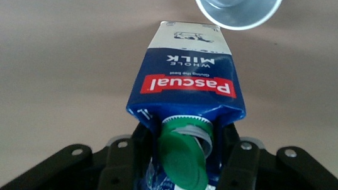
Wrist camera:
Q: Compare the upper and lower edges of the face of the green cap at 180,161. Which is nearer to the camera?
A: Upper
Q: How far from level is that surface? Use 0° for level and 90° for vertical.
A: 23°
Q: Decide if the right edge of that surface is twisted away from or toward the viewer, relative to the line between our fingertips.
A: Toward
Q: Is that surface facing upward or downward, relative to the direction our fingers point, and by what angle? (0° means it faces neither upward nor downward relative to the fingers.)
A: 0°
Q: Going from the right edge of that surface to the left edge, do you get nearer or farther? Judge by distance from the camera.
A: Farther
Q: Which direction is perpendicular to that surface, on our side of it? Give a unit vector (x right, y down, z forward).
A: x=-0.44, y=0.29, z=-0.85
